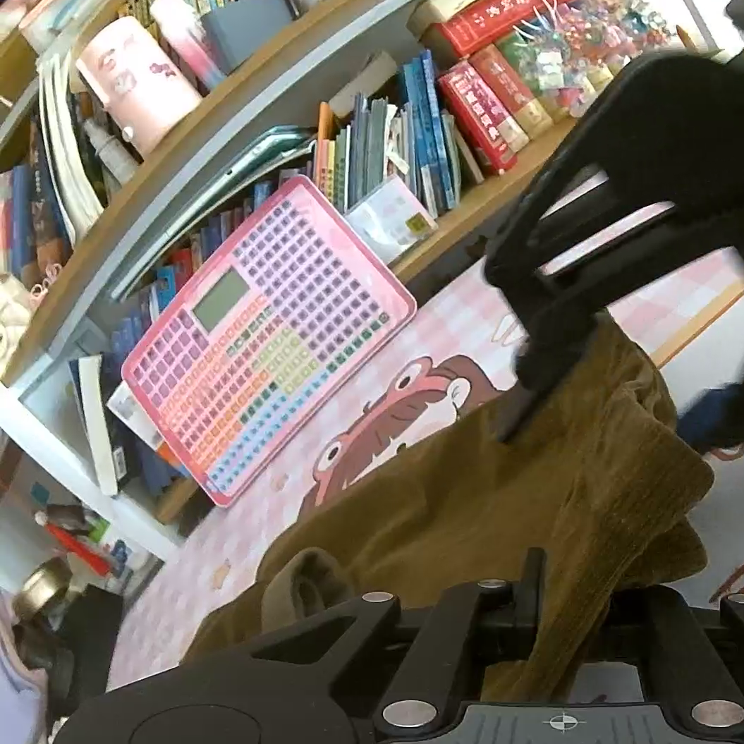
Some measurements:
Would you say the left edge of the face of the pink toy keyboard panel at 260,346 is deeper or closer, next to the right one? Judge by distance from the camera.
deeper

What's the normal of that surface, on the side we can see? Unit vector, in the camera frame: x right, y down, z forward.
x=-0.17, y=-0.01, z=-0.98

